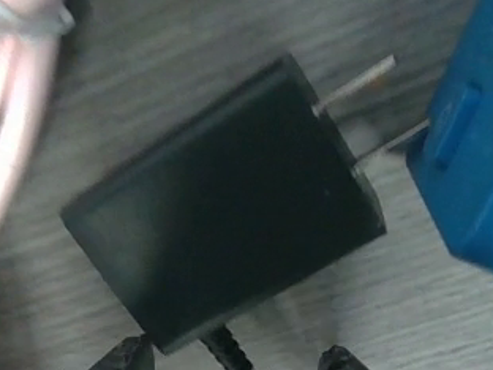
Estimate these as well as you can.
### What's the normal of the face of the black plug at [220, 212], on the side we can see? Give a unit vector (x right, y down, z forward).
[-0.11, 0.23, -0.97]

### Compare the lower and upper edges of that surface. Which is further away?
Lower

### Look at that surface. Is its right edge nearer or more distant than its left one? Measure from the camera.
Nearer

